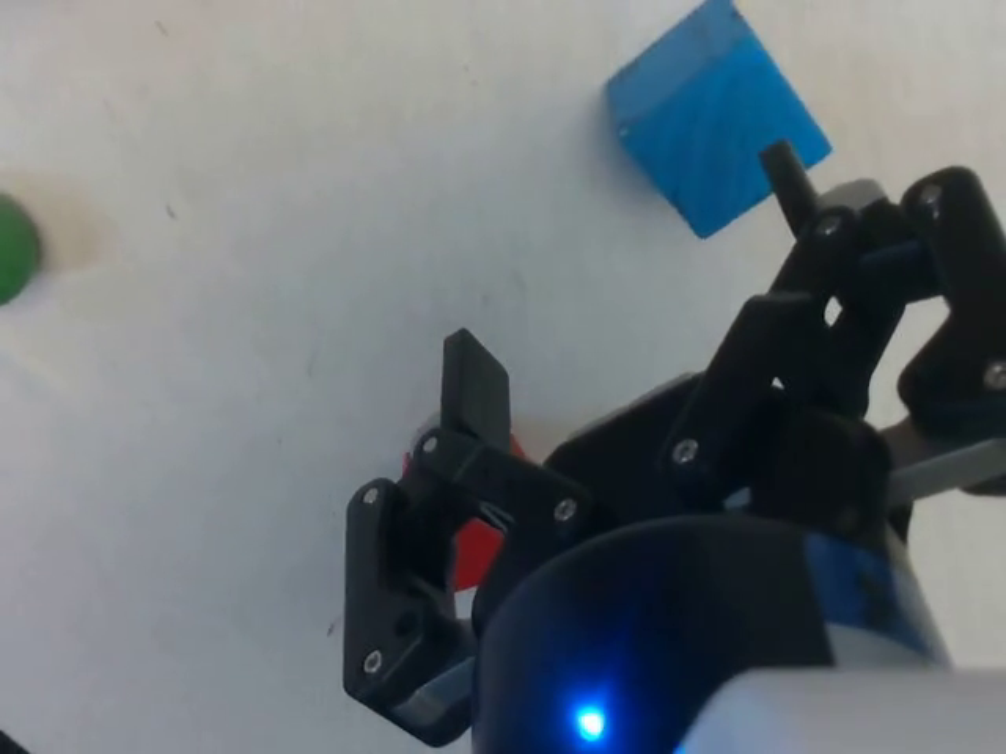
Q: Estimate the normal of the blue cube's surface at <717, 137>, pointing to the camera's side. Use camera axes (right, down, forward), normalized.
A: x=-0.06, y=0.59, z=-0.81
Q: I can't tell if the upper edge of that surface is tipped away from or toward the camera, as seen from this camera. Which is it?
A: Toward
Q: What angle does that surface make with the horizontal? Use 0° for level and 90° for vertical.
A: 4 degrees
